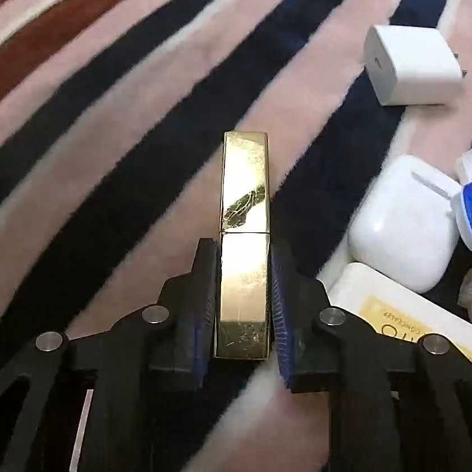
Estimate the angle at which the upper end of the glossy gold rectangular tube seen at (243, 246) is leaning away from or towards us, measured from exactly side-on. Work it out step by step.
Ends: upper (247, 132); lower (240, 359)
Axis, lower to upper (right, down, forward): [0.04, -0.96, 0.27]
Result: 15 degrees away
